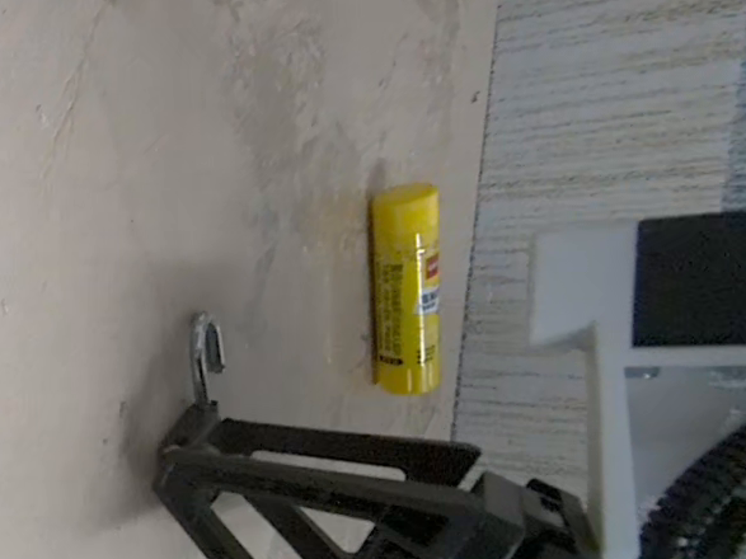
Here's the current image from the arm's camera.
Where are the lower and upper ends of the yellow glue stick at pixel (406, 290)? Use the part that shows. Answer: (407, 394) and (405, 185)
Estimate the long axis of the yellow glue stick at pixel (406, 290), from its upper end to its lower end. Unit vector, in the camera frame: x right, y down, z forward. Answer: x=0.06, y=0.94, z=0.34
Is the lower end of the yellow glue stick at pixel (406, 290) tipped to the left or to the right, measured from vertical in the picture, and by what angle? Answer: 1° right
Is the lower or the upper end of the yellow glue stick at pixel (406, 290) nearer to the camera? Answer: upper
